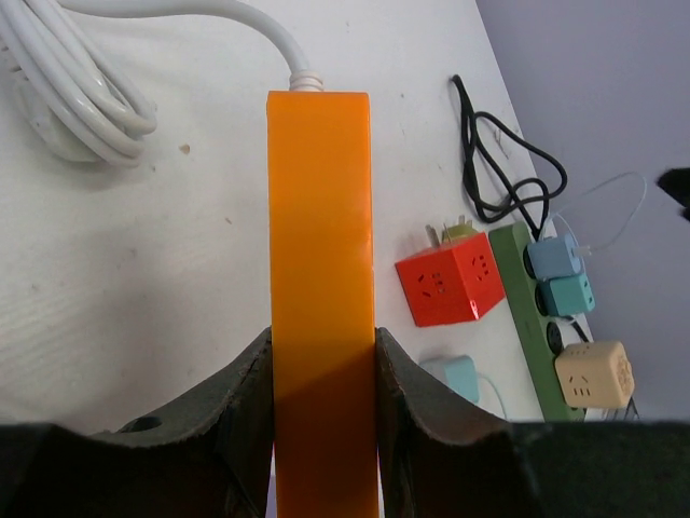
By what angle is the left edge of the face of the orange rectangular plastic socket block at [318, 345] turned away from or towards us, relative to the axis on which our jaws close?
towards us by 4 deg
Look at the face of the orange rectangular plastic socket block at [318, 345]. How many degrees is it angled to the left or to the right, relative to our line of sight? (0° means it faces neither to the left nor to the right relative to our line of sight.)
to the right by 1 deg
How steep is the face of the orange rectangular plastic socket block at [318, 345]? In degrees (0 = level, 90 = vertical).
41 deg
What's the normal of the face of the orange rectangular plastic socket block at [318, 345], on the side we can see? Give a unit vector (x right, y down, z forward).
(0.07, 0.01, -1.00)
